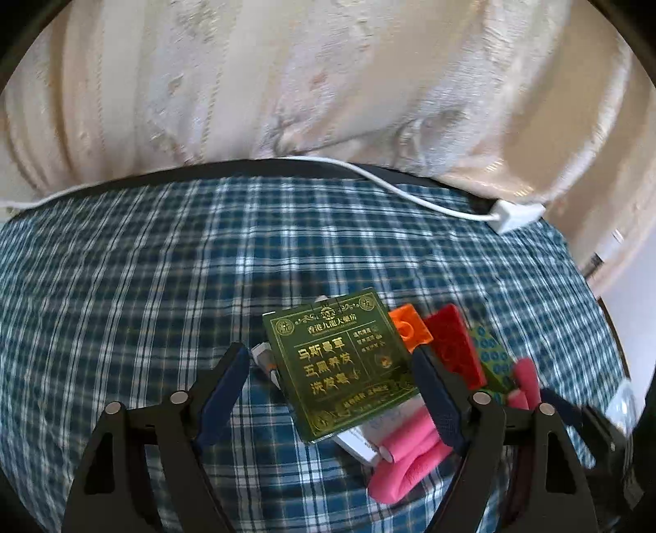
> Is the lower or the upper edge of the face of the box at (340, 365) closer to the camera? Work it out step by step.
Normal (right, down, forward): x=0.12, y=-0.63, z=-0.77
Result: lower
